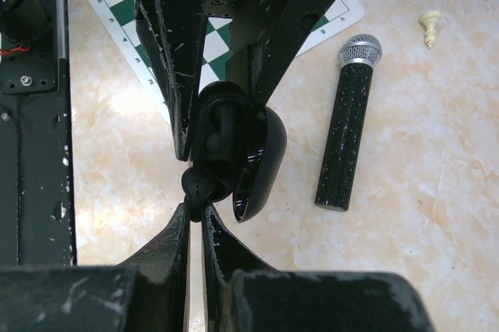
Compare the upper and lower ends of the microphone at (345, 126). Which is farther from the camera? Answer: The upper end
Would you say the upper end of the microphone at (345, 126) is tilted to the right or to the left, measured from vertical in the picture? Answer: To the right
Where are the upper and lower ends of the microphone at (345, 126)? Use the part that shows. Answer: (362, 34) and (330, 209)
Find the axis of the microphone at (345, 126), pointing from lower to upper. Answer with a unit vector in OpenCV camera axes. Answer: x=0.22, y=-0.96, z=0.18
